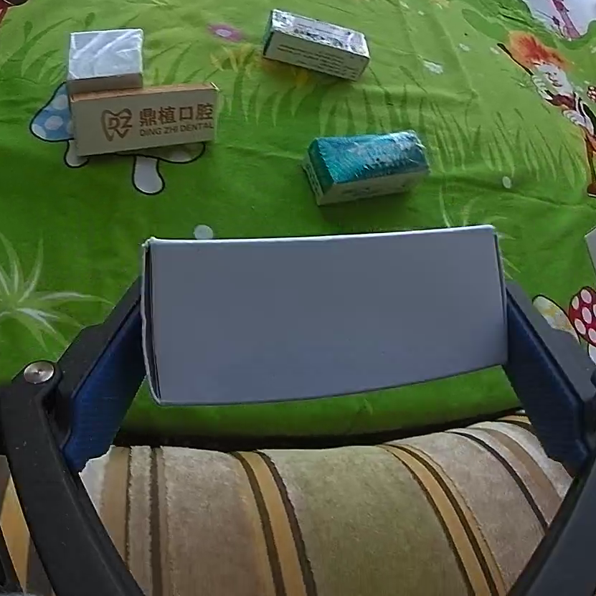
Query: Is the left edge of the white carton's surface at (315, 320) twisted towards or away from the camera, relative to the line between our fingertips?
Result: Towards the camera
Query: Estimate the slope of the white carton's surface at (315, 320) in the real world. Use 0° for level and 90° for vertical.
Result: 21 degrees
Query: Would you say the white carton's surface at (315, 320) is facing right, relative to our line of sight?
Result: Yes
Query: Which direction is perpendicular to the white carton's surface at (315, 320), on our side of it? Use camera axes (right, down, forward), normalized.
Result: x=0.12, y=-0.01, z=-0.99
